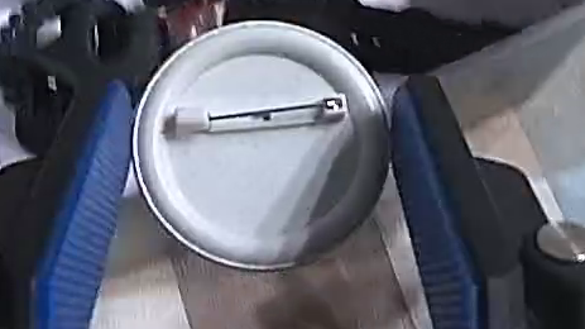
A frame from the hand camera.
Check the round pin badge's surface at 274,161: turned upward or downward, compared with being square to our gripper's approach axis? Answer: upward
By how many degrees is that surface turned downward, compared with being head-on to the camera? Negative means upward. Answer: -7
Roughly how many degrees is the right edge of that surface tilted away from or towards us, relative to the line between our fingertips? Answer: away from us by 2 deg
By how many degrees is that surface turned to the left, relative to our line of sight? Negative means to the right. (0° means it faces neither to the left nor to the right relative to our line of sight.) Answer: -4
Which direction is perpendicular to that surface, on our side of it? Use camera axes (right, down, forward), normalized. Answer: [0.08, -0.13, -0.99]
